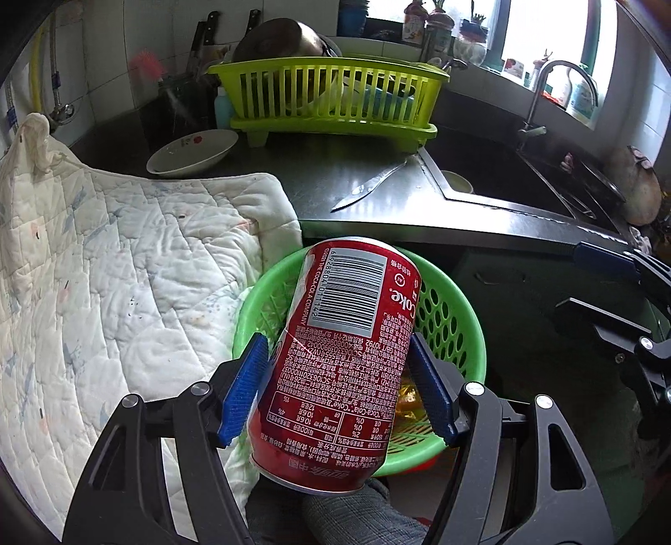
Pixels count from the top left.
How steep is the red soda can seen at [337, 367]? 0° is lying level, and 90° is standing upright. 11°
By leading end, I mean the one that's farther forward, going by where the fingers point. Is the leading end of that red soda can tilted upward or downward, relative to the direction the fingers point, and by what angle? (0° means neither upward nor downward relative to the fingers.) Up by 46°
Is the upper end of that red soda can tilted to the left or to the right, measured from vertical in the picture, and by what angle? Right by 15°
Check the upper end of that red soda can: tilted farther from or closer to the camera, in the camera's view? Farther
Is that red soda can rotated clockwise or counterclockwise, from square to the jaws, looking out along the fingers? CW
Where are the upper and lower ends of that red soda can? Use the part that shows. [368, 238] and [302, 491]
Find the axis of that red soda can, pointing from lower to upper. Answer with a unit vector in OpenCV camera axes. x=0.25, y=-0.86, z=0.45
